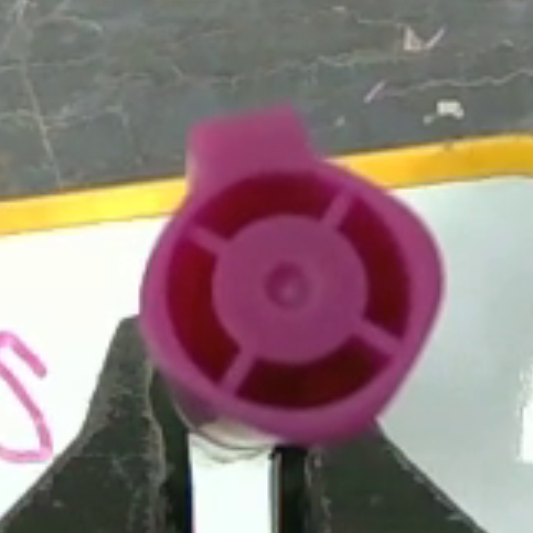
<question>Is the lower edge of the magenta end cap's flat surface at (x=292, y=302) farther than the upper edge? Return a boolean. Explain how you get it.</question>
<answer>Normal (right, down, forward): x=-0.11, y=0.12, z=-0.99
Result: True</answer>
